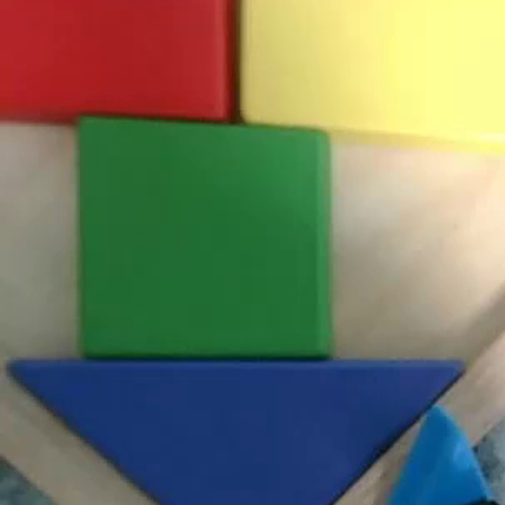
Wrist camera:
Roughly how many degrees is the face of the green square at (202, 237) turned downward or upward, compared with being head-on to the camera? upward by 8°
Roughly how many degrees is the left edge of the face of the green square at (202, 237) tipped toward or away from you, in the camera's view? away from me by 11°
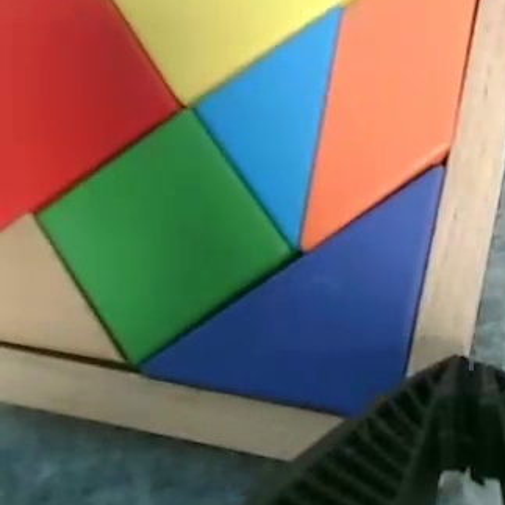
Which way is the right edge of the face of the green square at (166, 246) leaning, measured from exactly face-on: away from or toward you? toward me
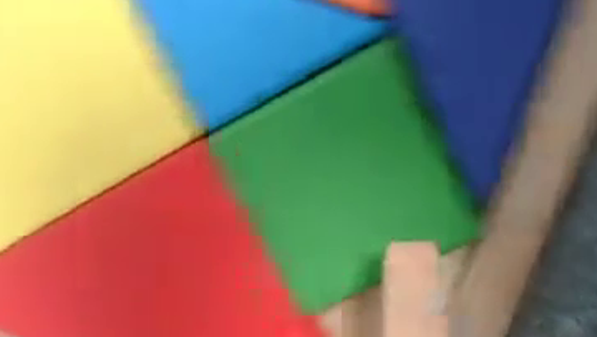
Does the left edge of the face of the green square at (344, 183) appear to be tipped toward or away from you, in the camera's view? away from me
